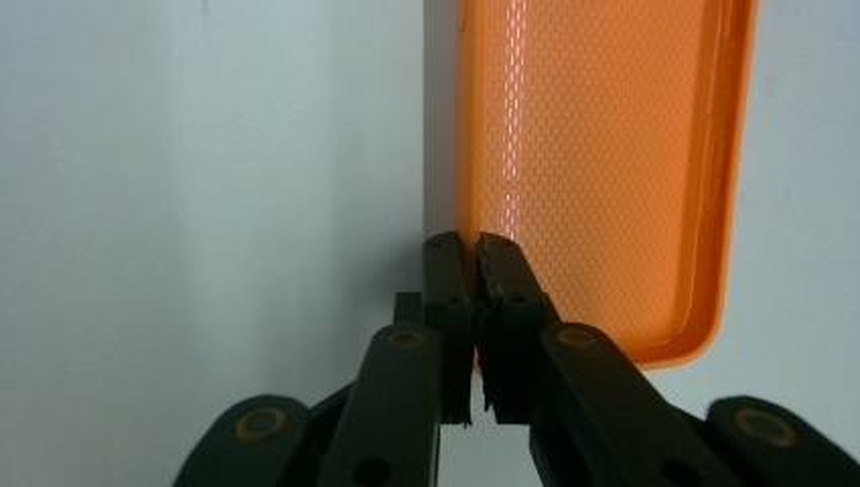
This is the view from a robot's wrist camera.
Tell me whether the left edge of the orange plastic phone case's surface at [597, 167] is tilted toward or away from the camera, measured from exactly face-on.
toward
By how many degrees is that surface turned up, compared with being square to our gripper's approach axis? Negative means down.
10
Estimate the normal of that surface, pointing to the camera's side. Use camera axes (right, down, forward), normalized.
(0.21, 0.13, -0.97)
